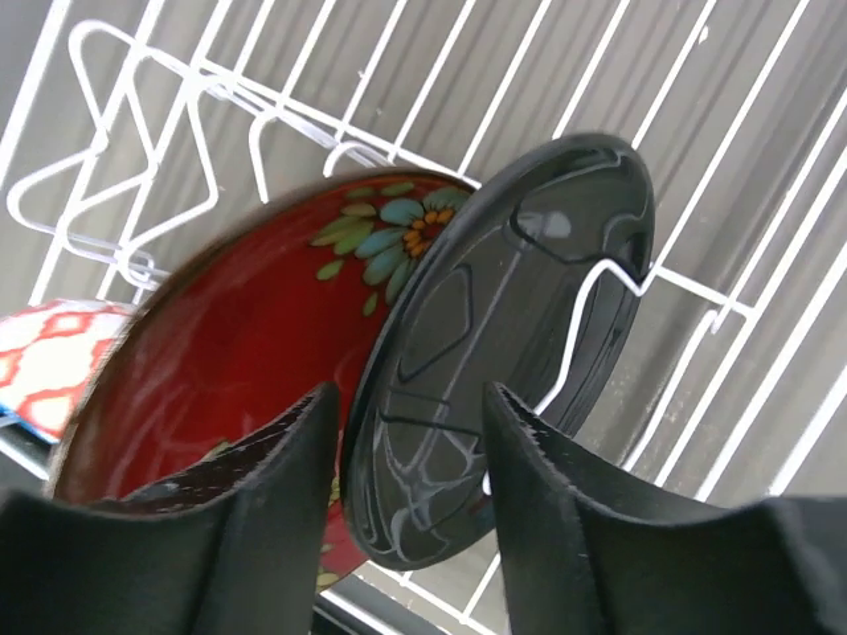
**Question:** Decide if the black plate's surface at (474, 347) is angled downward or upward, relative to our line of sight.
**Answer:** downward

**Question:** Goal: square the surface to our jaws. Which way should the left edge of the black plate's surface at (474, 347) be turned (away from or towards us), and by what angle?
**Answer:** turn it away from us by 40 degrees

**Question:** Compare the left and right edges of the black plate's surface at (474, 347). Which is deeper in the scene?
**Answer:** the right edge

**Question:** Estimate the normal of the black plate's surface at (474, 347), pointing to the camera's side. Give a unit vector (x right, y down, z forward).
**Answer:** (0.65, 0.37, -0.66)

